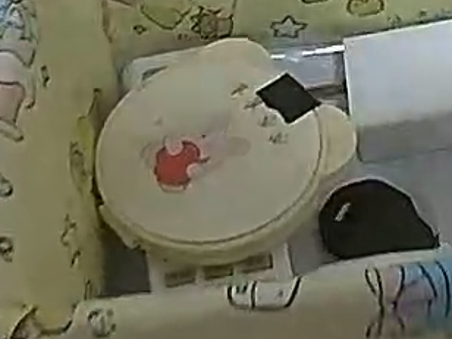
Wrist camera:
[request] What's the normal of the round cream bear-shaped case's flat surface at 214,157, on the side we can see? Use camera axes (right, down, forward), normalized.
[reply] x=-0.13, y=-0.55, z=-0.83
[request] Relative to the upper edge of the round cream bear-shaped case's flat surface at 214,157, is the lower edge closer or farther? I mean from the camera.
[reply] Closer.
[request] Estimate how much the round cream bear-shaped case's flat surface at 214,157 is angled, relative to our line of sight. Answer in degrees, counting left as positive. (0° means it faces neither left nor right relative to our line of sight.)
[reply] 9
